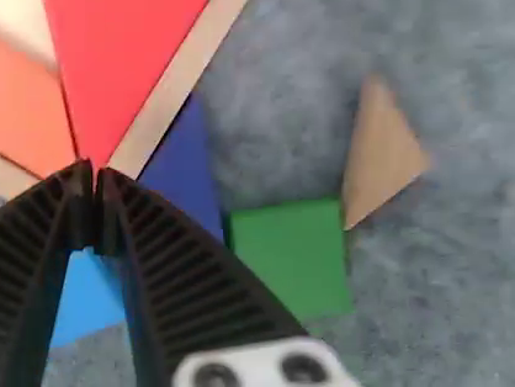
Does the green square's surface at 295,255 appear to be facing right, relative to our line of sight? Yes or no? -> yes
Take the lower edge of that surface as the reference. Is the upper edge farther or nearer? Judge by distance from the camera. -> nearer
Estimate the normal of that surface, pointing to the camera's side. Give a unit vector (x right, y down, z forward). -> [0.32, 0.24, -0.92]
